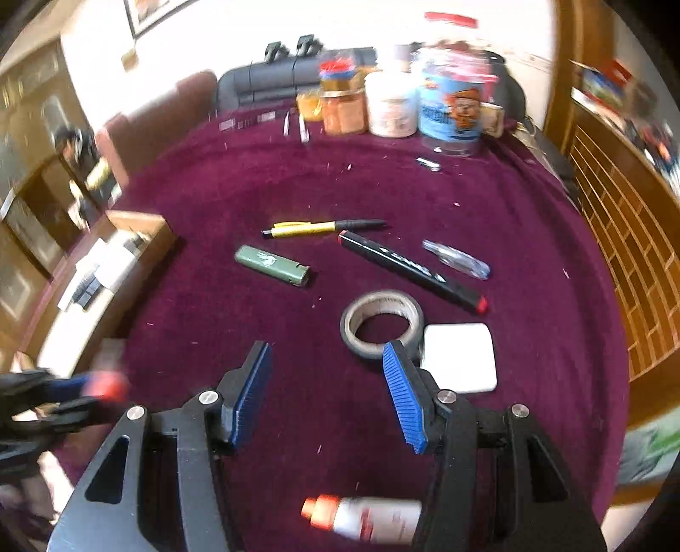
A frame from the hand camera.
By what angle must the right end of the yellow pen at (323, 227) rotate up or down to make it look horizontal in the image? turn it down by 4°
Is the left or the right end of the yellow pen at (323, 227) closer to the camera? right
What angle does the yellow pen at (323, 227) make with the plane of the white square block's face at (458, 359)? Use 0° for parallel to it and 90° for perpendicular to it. 0°
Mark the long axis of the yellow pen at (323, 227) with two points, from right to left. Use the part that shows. (385, 223) and (261, 232)
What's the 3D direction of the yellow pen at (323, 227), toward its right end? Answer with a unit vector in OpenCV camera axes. x=0.99, y=-0.04, z=-0.10
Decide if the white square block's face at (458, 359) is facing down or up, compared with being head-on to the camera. up
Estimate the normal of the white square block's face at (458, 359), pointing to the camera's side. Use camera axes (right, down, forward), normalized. x=-0.10, y=-0.59, z=-0.80
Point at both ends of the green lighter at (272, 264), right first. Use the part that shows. (308, 279) and (235, 250)
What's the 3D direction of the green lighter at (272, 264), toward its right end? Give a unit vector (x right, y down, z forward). x=0.89, y=0.32, z=-0.34
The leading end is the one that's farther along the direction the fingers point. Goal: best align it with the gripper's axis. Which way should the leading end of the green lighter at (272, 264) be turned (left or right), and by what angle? turn it right by 63°
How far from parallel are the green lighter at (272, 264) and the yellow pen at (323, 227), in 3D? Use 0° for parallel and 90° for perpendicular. 26°
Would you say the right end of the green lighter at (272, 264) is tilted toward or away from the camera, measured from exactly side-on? toward
